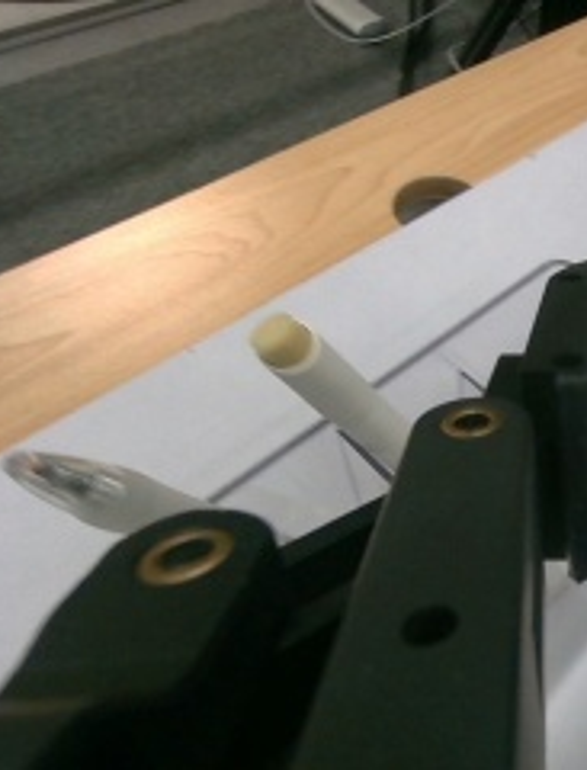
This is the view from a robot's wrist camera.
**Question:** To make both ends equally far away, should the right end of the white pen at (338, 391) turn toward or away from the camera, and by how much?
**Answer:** Turn it 48° toward the camera

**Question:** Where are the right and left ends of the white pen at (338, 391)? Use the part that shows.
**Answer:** (409, 453) and (261, 324)

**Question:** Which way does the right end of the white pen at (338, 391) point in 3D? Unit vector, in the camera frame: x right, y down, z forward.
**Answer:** x=0.53, y=0.48, z=0.70

